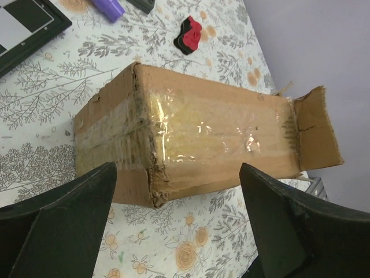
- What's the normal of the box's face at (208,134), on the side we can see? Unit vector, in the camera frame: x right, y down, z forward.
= x=0.64, y=-0.20, z=-0.75
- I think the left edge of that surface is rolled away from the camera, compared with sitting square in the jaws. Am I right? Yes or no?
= no
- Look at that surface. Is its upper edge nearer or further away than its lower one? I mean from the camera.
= further away
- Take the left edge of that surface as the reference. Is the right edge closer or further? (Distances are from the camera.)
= further
